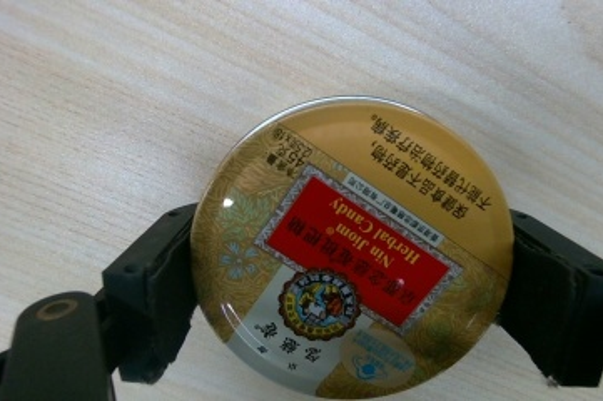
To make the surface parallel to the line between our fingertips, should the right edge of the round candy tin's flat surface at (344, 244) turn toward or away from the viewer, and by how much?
Turn it away from the viewer by 1 degree
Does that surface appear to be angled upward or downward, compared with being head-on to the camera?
Down
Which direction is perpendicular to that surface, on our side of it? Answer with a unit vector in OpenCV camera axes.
(-0.03, 0.25, -0.97)
